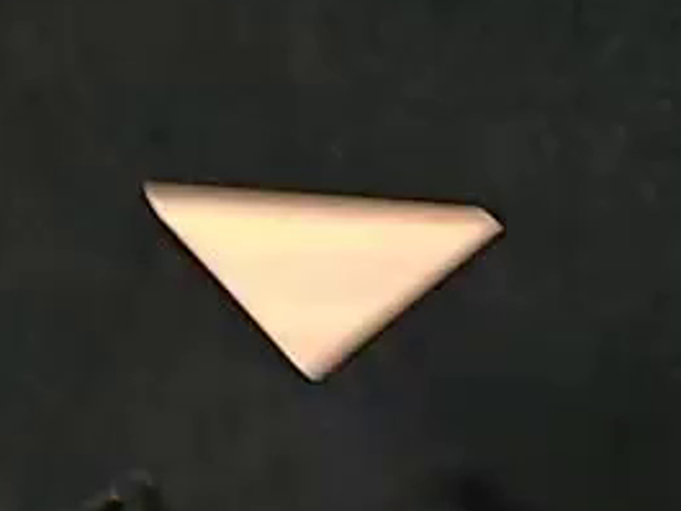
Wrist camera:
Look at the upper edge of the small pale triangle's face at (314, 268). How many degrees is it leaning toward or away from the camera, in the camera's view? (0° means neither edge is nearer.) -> 19° toward the camera.
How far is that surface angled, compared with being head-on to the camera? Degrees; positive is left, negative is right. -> -10
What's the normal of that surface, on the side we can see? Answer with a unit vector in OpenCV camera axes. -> x=0.19, y=0.31, z=-0.93
